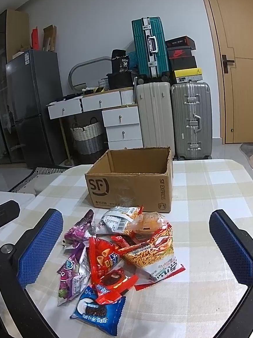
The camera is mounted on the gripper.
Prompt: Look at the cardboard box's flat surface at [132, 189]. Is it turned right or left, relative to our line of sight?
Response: left

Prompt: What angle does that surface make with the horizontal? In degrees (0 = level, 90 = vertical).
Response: 90 degrees

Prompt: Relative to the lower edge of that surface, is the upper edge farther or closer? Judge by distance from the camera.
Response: closer

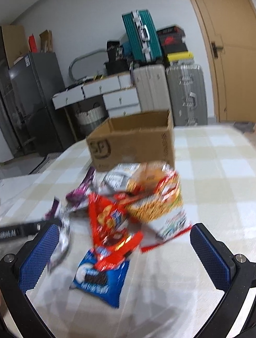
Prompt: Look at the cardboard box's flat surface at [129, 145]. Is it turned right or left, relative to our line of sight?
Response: left

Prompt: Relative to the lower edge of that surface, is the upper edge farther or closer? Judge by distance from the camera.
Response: closer

